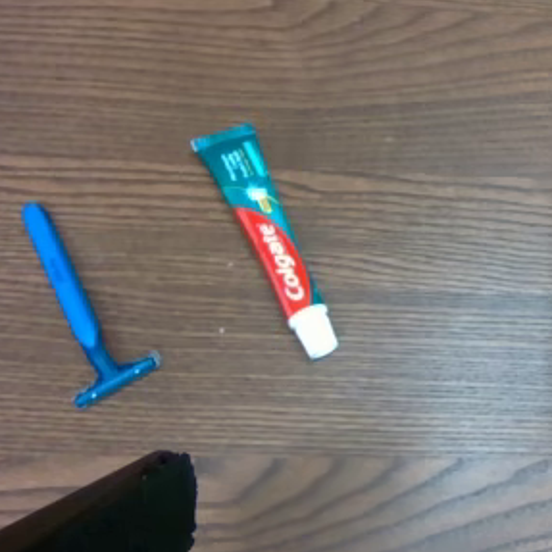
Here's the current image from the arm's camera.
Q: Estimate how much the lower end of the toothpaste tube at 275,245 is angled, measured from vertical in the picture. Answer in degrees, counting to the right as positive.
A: 24
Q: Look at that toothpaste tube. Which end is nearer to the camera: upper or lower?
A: Lower
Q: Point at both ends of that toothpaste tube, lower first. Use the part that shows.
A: 325,355 and 223,129
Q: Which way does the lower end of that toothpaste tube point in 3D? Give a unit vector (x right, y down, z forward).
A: [0.36, 0.84, -0.40]
